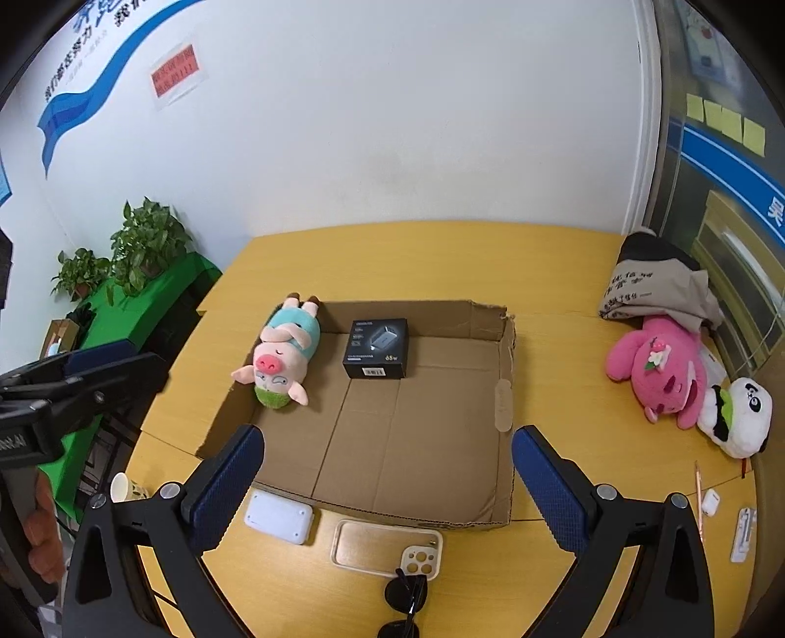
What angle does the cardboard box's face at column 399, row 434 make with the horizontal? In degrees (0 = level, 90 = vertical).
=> 0 degrees
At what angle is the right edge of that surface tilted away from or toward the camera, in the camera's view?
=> 8 degrees toward
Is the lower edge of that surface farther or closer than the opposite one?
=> closer
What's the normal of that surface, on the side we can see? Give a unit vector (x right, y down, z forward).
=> [-0.15, -0.69, -0.71]
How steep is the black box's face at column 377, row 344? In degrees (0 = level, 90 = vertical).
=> 2 degrees
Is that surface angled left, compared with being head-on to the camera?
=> yes
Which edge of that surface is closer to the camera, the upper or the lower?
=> lower
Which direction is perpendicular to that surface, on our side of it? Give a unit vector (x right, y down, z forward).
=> [-0.17, -0.67, -0.72]
